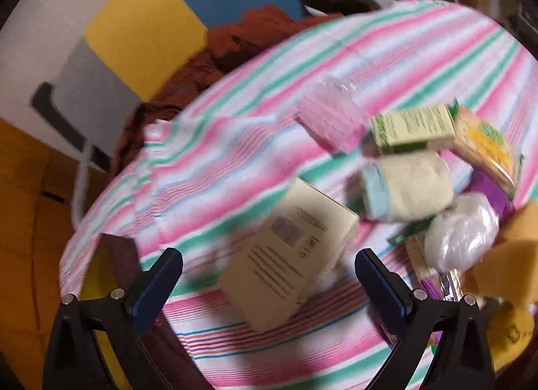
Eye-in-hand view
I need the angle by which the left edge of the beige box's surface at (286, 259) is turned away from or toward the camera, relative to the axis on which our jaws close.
26° away from the camera

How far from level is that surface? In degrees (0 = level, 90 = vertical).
3°

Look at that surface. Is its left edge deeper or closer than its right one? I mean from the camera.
deeper

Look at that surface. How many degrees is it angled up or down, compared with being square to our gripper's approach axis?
36° up

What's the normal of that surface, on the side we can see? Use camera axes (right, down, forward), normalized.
[-0.42, -0.29, -0.86]

